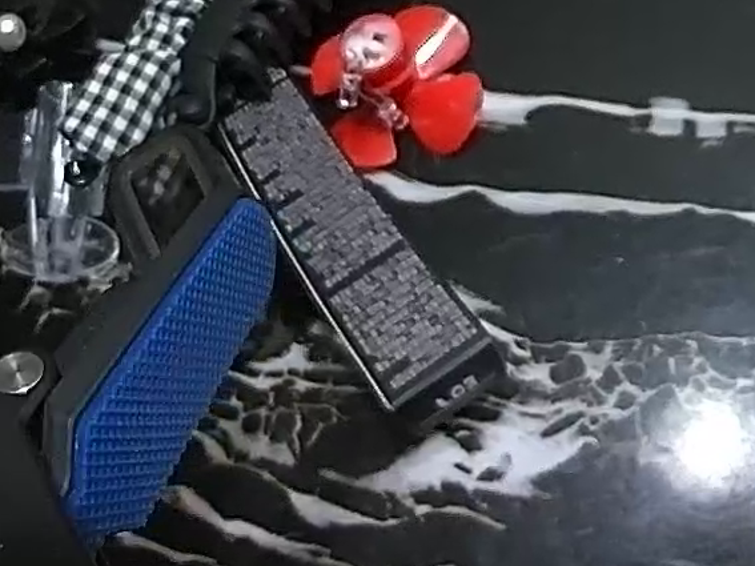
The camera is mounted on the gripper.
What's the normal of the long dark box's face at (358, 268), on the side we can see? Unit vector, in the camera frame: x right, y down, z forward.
x=-0.35, y=-0.45, z=-0.82
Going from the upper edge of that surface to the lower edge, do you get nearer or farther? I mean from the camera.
Nearer.
